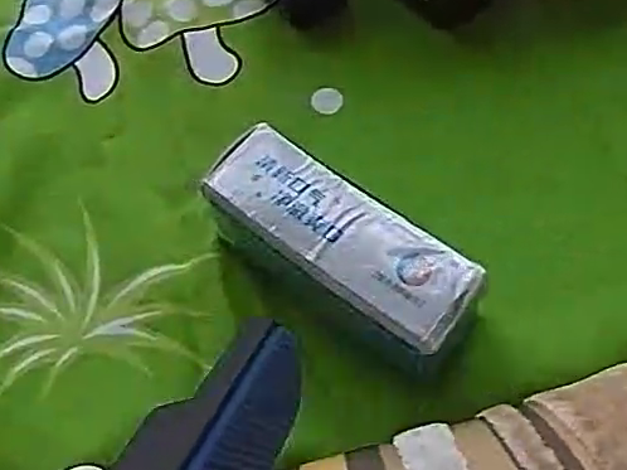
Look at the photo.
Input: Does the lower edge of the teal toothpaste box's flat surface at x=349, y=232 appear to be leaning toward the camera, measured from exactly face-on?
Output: yes
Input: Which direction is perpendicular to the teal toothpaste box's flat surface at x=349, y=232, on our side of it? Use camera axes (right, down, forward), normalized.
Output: (-0.05, -0.45, -0.89)
